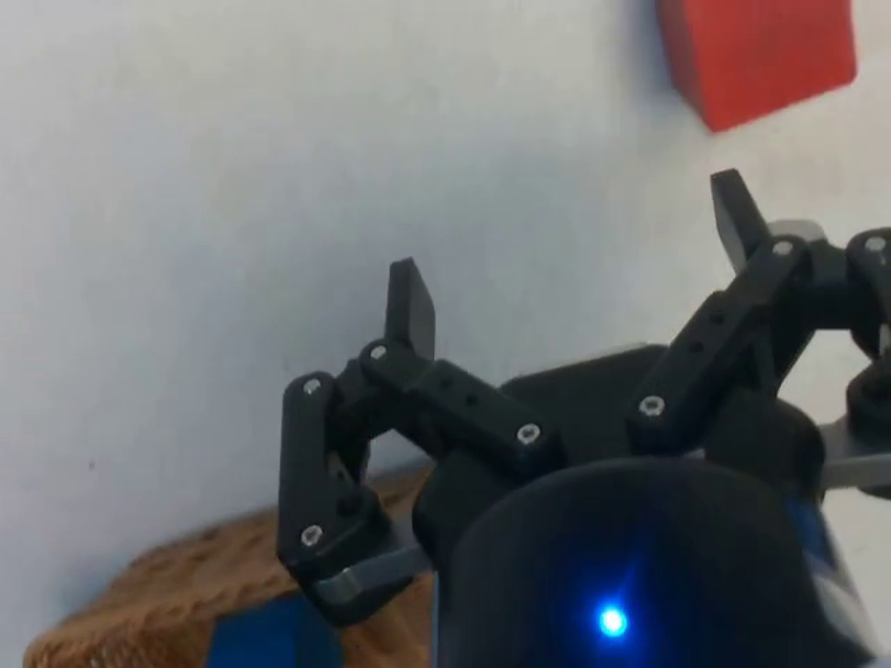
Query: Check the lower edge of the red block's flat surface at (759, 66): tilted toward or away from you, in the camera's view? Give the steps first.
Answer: Normal (right, down, forward): [0.04, 0.59, -0.81]
Result: Away.
